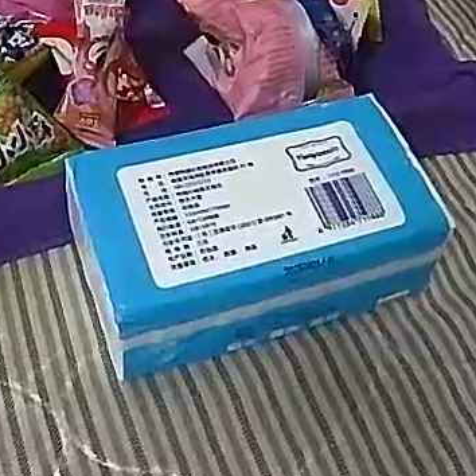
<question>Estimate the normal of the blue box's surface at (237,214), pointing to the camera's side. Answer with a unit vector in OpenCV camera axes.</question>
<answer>(0.10, -0.57, -0.82)</answer>
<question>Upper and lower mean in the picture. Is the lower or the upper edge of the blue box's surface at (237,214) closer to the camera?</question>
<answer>Lower</answer>
